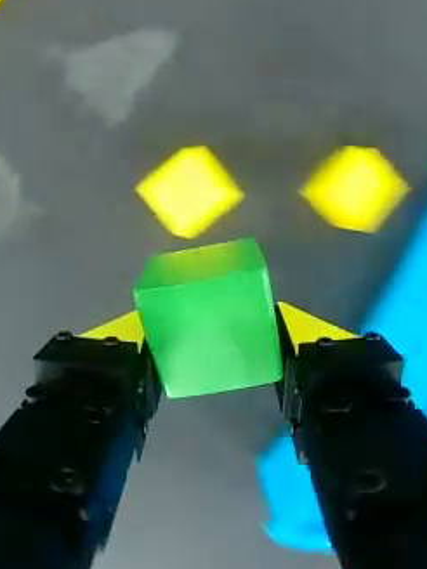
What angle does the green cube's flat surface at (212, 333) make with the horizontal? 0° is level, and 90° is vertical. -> 4°.
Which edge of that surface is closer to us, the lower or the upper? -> The upper edge.
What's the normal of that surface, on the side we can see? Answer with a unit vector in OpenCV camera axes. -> [0.00, 0.30, -0.95]
